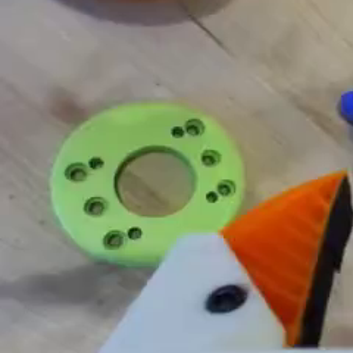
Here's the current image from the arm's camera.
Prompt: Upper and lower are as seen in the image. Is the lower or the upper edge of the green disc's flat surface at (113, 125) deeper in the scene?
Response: Upper

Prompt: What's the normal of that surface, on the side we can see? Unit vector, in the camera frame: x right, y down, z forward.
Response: [0.09, -0.14, -0.99]

